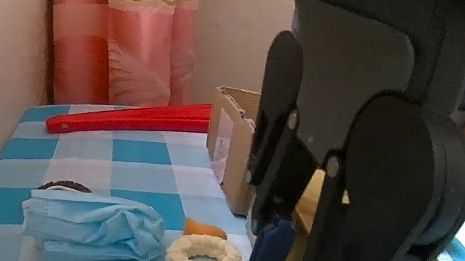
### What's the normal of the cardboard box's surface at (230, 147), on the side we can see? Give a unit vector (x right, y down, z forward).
x=-0.95, y=-0.12, z=-0.28

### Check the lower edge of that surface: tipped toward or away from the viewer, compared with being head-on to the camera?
Toward

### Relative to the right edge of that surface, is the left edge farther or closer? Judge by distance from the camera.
Farther

